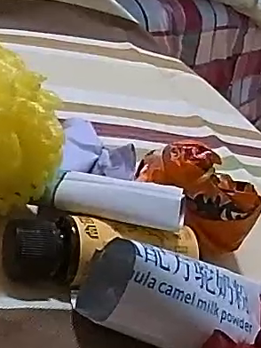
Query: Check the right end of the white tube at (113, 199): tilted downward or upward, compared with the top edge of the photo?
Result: down
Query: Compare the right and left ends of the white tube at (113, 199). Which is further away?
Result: left
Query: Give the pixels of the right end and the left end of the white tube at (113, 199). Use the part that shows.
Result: (184, 213) and (41, 187)
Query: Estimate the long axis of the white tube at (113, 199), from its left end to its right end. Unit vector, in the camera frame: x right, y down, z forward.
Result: [0.94, 0.12, -0.32]
